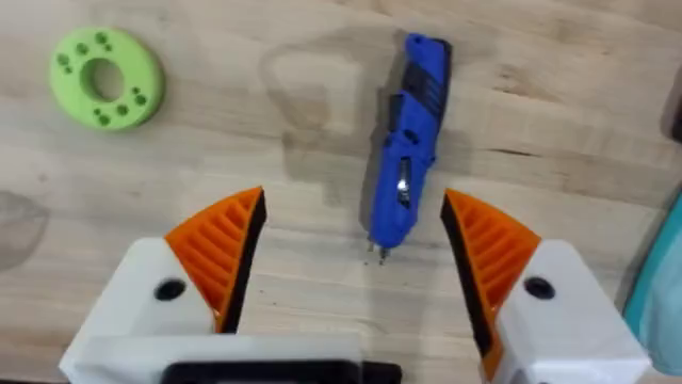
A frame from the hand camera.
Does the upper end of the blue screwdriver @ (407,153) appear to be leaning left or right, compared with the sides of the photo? right
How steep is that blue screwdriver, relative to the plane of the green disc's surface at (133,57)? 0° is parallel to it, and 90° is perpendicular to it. 2°
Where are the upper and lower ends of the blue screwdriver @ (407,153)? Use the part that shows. (434,36) and (382,263)
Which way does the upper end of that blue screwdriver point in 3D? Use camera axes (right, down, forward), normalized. (0.19, -0.96, -0.23)
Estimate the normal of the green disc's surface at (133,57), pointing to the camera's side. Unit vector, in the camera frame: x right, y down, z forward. (0.06, 0.28, -0.96)
